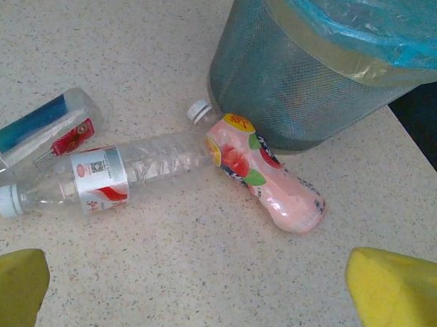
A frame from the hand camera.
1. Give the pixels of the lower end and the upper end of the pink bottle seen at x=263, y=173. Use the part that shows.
x=313, y=228 and x=216, y=123
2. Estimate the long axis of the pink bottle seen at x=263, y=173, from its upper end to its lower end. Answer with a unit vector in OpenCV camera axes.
x=0.68, y=0.74, z=0.02
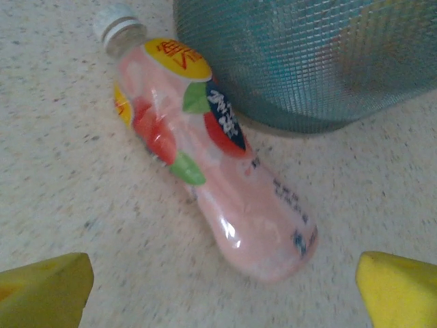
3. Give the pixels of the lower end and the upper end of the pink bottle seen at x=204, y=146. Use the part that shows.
x=290, y=273 and x=108, y=6
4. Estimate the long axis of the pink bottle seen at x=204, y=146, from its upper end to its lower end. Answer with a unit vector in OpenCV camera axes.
x=0.56, y=0.83, z=0.02
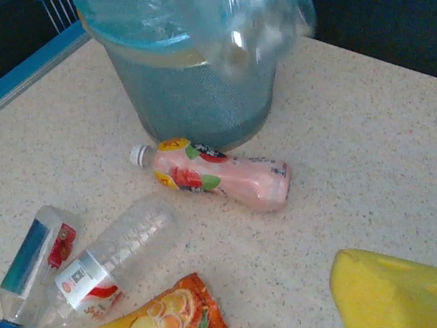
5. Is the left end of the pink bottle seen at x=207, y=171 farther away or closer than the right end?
Farther away
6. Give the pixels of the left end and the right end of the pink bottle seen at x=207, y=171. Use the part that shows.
x=130, y=153 and x=288, y=191
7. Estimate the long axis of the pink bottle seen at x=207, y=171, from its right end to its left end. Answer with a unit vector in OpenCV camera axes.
x=-0.96, y=-0.22, z=0.17
